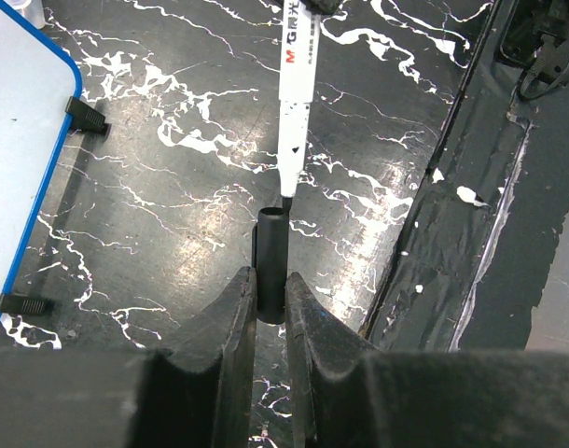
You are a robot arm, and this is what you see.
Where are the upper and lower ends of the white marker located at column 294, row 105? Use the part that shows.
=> column 301, row 0 and column 289, row 197
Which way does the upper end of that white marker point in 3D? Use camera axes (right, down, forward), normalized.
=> (0.05, -0.89, -0.46)
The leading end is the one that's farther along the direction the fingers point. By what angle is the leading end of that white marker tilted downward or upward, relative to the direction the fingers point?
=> Upward by 68°
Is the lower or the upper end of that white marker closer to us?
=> The upper end
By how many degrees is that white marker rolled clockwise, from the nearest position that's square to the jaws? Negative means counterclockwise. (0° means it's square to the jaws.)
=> 2
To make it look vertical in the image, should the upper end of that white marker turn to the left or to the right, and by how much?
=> Turn it to the left by 3°
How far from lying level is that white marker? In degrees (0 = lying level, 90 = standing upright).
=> 37°
